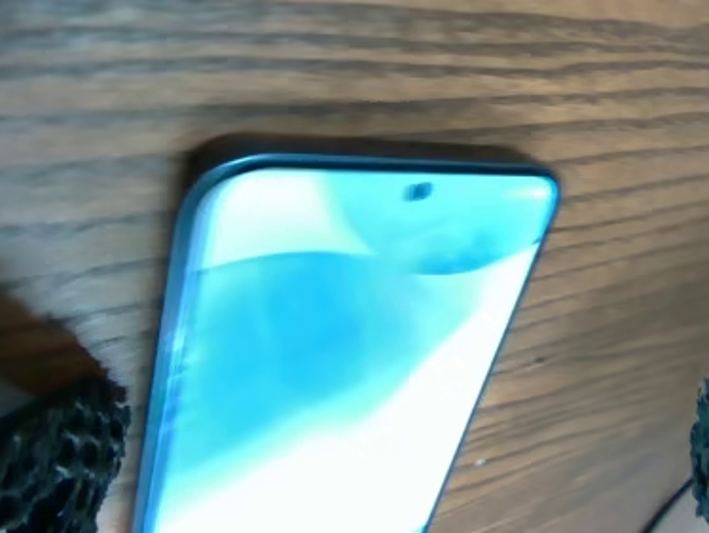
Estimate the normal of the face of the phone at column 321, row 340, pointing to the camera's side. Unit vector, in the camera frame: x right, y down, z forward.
x=0.47, y=0.53, z=-0.71
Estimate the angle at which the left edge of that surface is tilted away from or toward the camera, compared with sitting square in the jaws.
33 degrees toward the camera
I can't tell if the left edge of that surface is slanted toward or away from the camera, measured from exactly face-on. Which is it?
toward the camera
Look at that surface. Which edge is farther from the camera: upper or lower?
the lower edge
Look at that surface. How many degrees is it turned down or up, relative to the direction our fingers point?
5 degrees down
